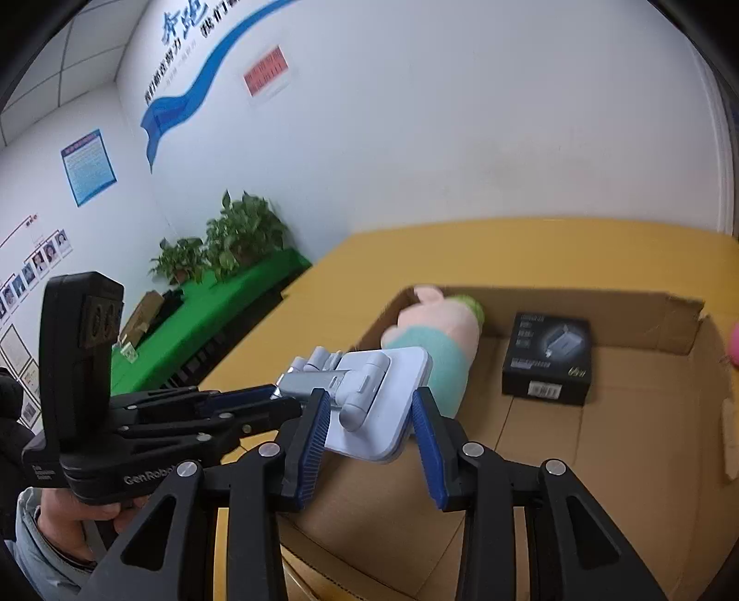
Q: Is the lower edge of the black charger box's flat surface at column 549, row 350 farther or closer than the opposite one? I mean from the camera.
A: closer
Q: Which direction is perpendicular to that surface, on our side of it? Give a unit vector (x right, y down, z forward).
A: x=-0.32, y=-0.79, z=-0.52
